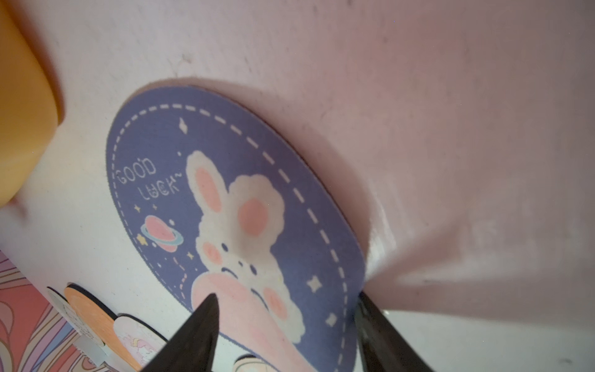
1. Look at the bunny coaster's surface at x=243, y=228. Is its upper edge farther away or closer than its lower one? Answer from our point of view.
closer
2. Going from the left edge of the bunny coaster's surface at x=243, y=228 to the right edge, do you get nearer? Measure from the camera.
yes
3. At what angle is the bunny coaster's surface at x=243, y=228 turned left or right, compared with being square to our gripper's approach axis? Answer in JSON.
{"direction": "left", "degrees": 22}
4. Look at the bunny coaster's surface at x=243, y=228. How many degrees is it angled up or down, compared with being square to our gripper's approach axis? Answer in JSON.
{"direction": "down", "degrees": 2}
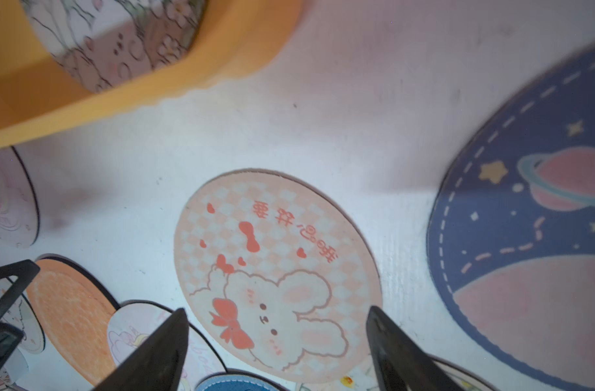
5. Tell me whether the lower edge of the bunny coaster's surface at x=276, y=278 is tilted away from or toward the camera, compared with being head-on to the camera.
away
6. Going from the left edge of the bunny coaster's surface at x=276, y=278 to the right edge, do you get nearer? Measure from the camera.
yes
